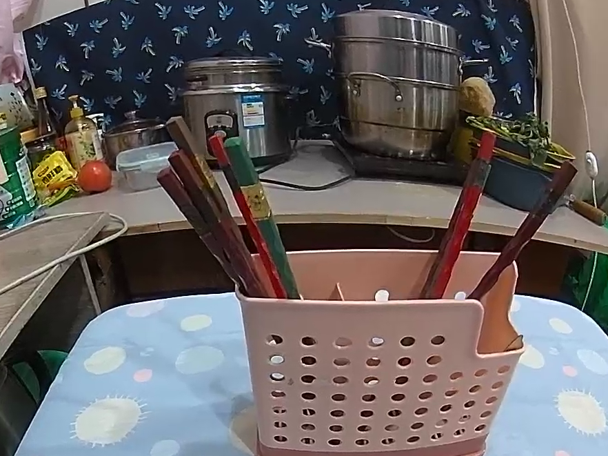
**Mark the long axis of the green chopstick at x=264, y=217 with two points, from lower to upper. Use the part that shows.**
x=295, y=299 and x=230, y=137

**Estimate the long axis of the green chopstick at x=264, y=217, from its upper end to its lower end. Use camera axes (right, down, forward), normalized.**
x=0.20, y=0.73, z=0.66

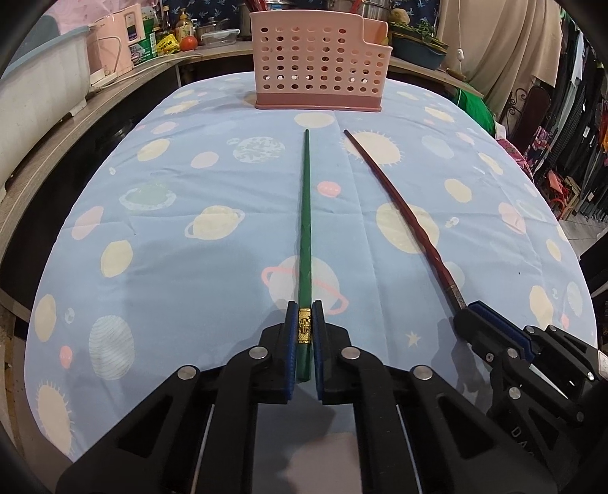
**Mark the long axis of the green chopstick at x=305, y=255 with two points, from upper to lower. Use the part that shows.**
x=307, y=129 and x=303, y=381

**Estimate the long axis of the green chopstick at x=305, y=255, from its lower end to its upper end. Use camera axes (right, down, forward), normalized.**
x=0.01, y=-0.82, z=0.57

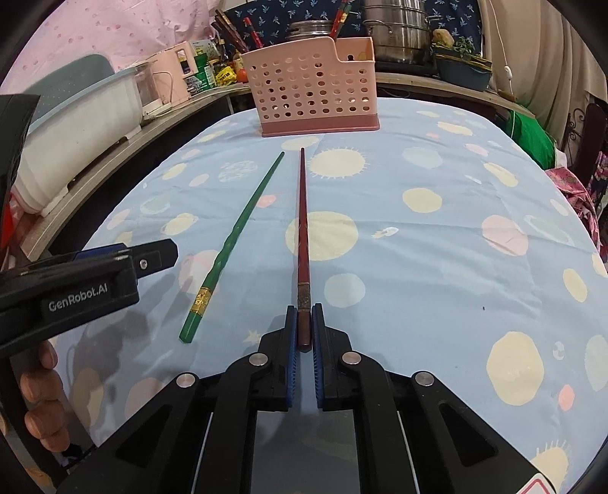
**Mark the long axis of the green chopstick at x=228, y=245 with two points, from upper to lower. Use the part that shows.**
x=283, y=152 and x=183, y=342

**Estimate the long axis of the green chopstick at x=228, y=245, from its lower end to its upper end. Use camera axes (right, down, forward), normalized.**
x=0.19, y=-0.73, z=0.66

